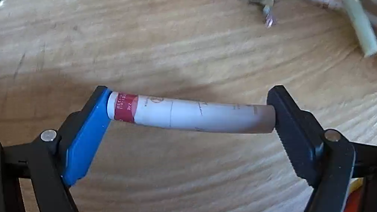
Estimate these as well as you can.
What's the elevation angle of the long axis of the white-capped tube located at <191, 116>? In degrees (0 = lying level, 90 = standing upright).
1 degree
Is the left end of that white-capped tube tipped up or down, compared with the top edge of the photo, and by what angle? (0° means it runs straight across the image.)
6 degrees up
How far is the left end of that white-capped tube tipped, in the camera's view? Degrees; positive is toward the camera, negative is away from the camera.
-1
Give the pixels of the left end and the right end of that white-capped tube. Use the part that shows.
<107, 104> and <275, 120>
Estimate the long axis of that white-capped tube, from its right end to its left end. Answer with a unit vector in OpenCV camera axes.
(-0.99, -0.10, 0.03)
